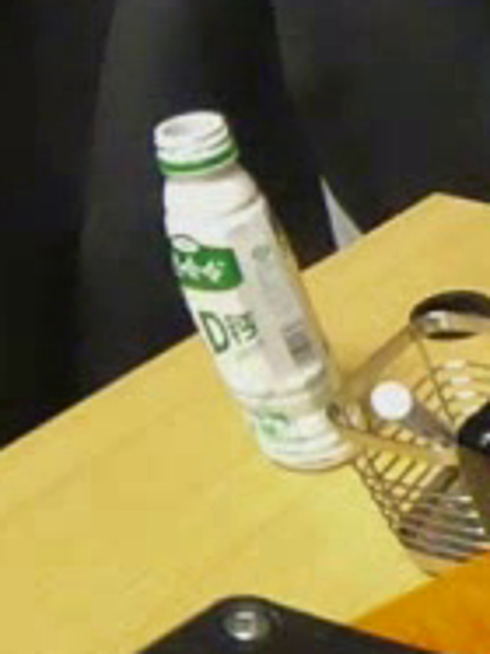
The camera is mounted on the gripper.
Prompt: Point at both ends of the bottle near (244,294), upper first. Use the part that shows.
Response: (190,113) and (318,469)

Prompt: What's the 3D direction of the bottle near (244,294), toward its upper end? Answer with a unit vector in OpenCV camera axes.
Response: (-0.27, -0.87, -0.40)

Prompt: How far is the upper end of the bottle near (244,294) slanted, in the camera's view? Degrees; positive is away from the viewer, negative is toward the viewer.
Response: -23

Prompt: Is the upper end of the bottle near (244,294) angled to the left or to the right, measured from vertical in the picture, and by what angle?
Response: Left by 20°.

